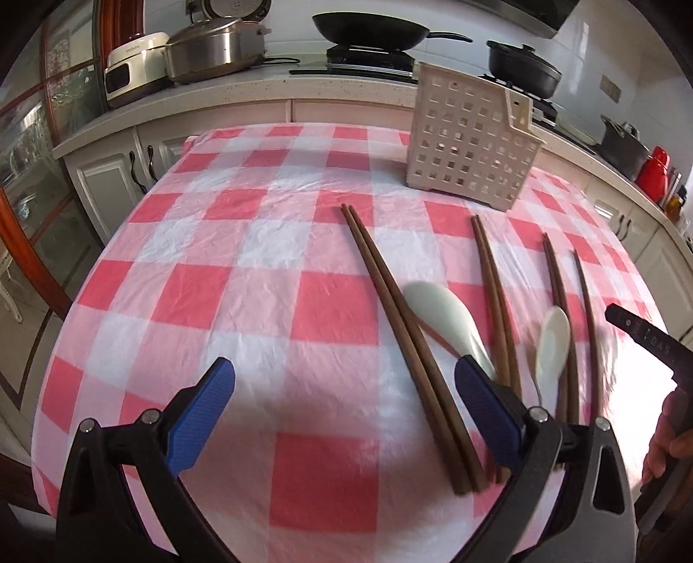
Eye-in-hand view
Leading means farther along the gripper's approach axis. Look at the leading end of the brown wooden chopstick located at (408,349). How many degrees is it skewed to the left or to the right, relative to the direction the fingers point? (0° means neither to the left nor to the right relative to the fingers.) Left by 19°.
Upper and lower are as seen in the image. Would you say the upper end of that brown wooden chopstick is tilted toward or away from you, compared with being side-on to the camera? Away.
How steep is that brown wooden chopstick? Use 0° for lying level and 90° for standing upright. 0°.
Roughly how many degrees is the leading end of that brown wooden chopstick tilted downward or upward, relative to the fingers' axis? Up by 37°.
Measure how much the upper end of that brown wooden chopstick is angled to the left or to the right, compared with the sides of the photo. Left by 23°.
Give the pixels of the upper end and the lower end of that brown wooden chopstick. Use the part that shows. (342,204) and (465,493)
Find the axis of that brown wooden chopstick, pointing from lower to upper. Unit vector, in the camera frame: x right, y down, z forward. (-0.27, -0.75, 0.60)
